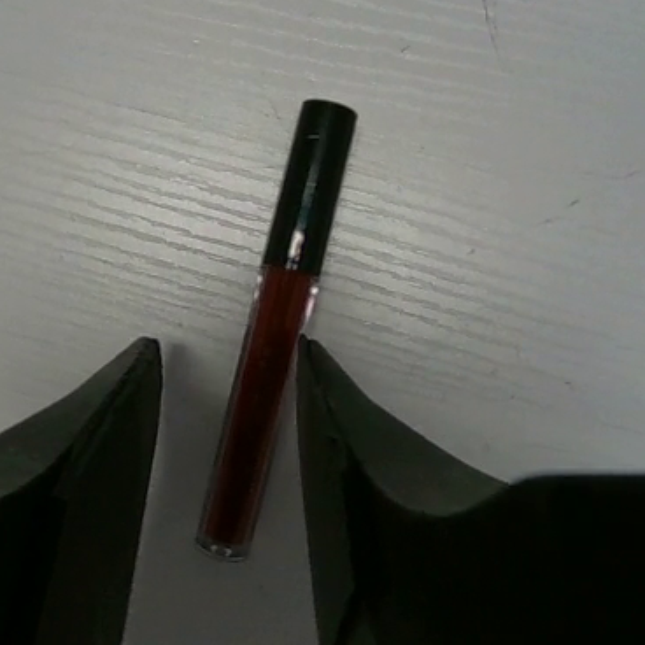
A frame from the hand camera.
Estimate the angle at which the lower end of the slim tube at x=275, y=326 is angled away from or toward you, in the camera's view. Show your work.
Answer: Ends: lower x=218, y=558; upper x=329, y=102
Axis, upper to lower (right, down, forward): [-0.24, 0.97, 0.03]
Result: 4° away from me
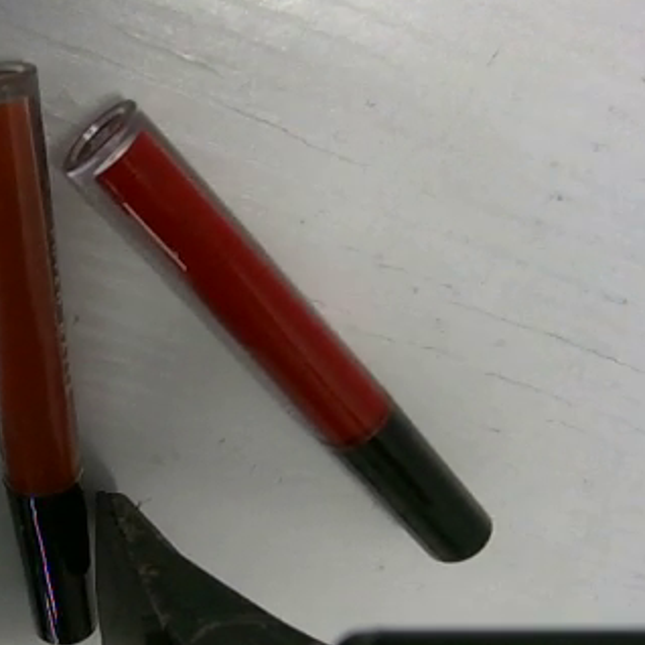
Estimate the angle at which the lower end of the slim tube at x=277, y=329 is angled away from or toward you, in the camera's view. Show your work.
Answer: Ends: lower x=474, y=553; upper x=93, y=121
Axis, upper to lower (right, down, forward): [0.54, 0.67, 0.52]
Result: 33° away from me
